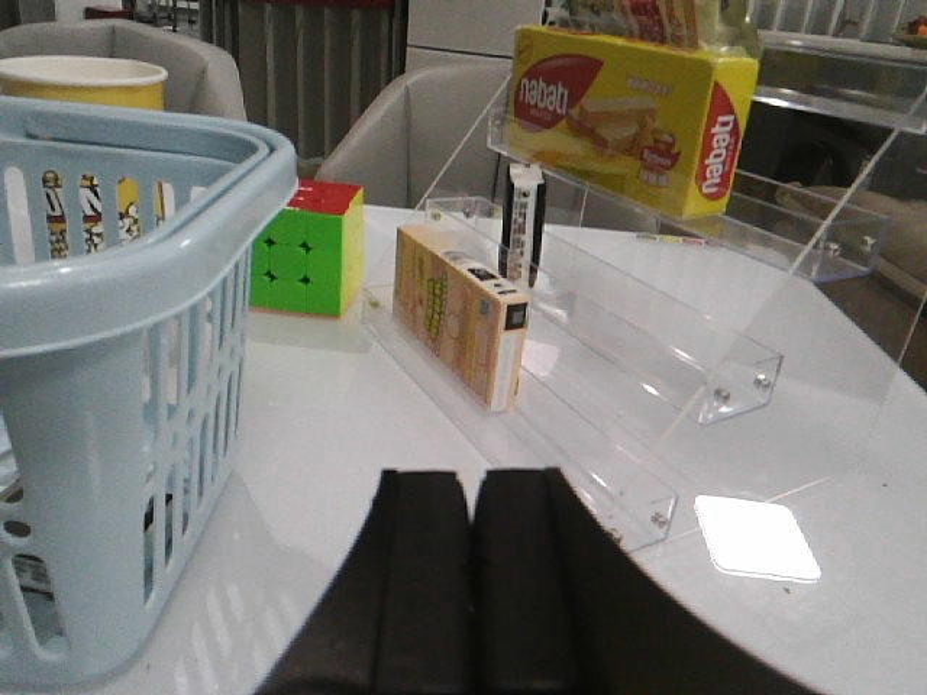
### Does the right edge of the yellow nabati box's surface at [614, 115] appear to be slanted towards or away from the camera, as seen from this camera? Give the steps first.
Normal (right, down, forward): x=-0.86, y=0.18, z=-0.47
Result: towards

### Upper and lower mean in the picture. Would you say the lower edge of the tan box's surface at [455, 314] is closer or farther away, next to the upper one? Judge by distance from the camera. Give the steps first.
Normal (right, down, forward): x=-0.86, y=0.14, z=-0.49
Result: farther away

